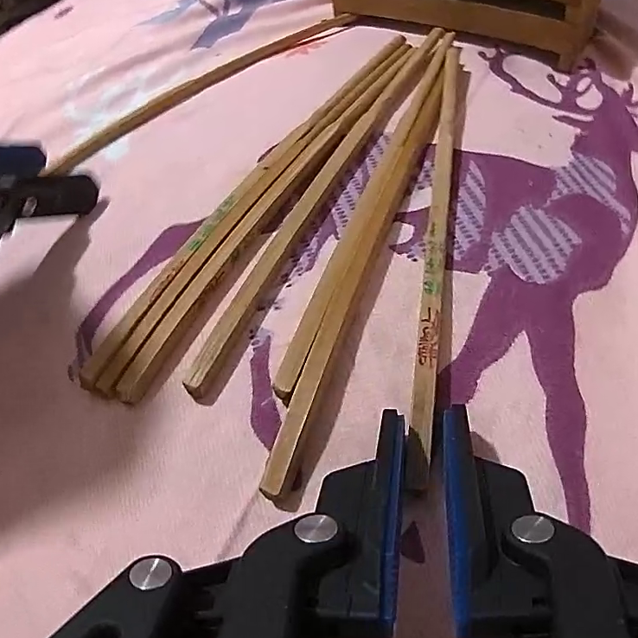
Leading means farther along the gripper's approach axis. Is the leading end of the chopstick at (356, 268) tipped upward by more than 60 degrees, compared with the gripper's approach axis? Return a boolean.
False
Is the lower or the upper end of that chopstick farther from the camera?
Upper.
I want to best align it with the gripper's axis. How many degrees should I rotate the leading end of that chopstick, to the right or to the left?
Turn it 17 degrees left.
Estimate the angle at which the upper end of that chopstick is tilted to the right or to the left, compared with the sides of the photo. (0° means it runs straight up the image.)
23 degrees right.
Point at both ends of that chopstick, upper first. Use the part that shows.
(455, 45) and (267, 495)
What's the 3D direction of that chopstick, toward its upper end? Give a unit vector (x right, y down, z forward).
(0.34, -0.80, 0.49)
